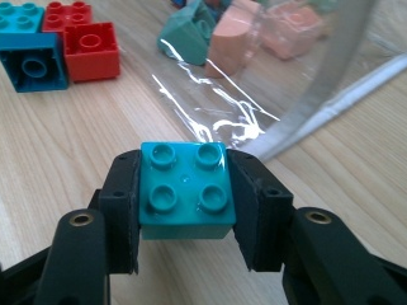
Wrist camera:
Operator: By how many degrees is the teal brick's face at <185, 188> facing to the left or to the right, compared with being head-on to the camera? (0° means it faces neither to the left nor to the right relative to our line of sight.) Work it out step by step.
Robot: Normal (right, down, forward): x=0.16, y=-0.60, z=-0.78
Result: 8° to the right.
